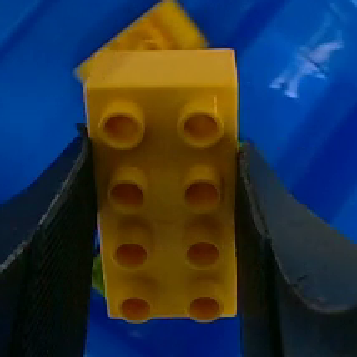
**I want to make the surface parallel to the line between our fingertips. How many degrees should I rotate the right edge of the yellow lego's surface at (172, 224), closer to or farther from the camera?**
turn it 1 degree closer to the camera

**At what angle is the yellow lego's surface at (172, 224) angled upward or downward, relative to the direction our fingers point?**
30 degrees up

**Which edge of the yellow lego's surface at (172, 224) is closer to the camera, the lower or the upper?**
upper

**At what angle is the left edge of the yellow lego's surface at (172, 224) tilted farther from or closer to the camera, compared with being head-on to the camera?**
1 degree farther

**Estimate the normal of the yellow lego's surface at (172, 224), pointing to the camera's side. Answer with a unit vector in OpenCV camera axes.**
x=-0.01, y=0.49, z=-0.87

